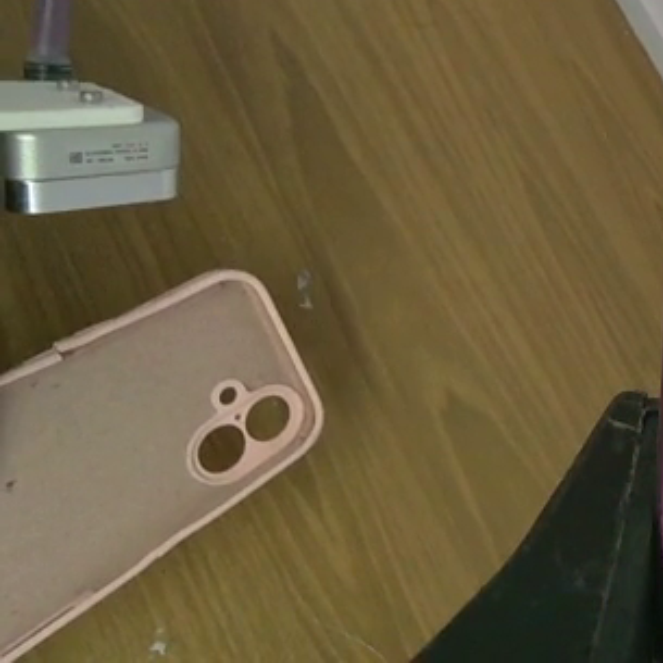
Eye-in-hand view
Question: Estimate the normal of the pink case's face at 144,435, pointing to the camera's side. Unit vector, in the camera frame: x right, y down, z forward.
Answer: [0.21, -0.07, -0.98]

